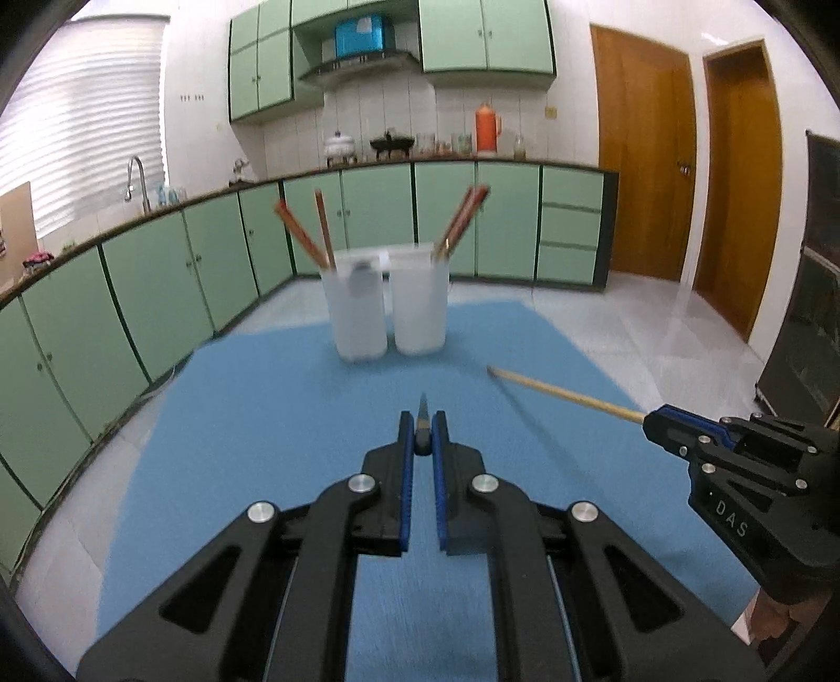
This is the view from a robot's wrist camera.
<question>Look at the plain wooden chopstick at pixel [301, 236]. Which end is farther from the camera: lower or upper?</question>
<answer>the lower end</answer>
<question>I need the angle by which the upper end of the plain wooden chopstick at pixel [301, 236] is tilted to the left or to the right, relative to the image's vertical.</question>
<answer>to the left by 38°</answer>
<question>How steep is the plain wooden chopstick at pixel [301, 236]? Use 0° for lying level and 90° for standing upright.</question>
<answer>59°</answer>
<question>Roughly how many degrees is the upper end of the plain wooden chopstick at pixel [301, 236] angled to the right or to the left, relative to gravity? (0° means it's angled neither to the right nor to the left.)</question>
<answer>to the left by 27°</answer>
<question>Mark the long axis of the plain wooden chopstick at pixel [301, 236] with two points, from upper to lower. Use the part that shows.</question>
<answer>[276, 202] and [327, 269]</answer>
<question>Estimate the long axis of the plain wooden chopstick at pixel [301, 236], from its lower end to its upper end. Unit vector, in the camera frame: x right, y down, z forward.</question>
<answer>x=-0.34, y=-0.52, z=-0.78</answer>
